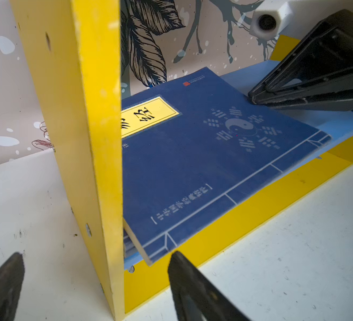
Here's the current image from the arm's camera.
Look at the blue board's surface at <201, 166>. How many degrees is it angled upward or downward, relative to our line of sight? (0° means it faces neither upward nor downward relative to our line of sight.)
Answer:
41 degrees up
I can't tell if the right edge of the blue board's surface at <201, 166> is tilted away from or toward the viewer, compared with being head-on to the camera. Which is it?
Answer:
away
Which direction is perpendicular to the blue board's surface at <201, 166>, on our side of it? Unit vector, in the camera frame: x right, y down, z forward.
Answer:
x=0.22, y=-0.65, z=-0.73
